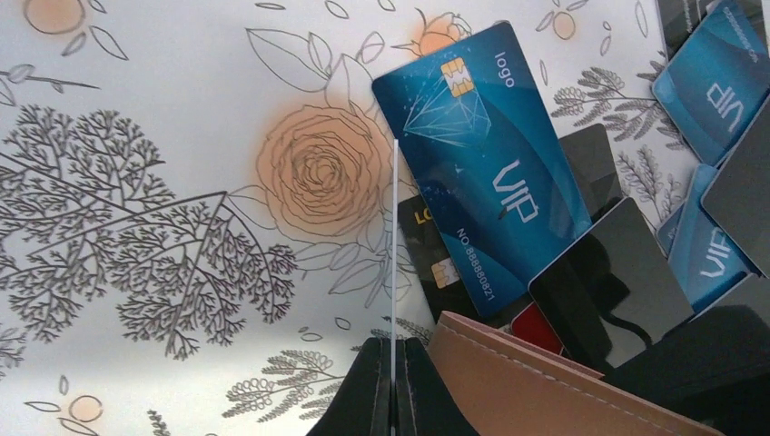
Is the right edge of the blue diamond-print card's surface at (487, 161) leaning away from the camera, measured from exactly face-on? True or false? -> true
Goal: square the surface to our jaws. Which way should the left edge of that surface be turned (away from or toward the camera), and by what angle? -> turn it 16 degrees away from the camera
